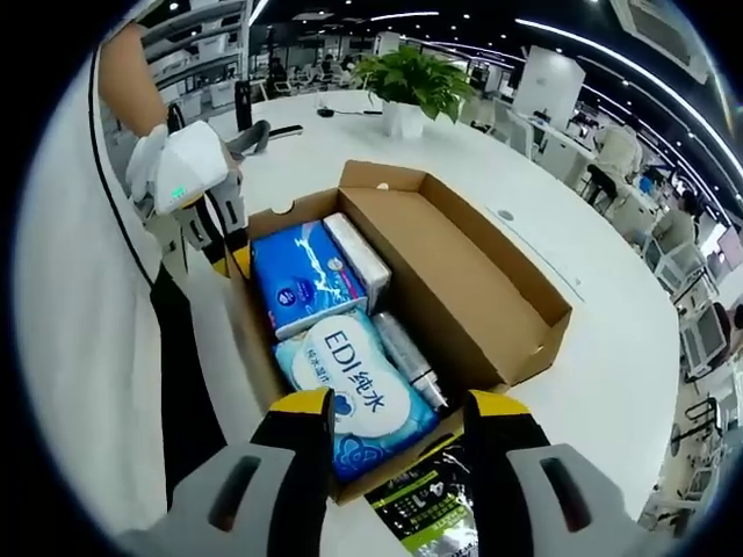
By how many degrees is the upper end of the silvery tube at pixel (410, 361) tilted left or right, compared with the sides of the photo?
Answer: 36° left.
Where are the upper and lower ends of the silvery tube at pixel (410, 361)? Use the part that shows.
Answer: (377, 313) and (444, 408)
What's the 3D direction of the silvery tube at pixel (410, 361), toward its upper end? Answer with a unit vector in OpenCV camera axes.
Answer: (-0.51, -0.72, 0.47)
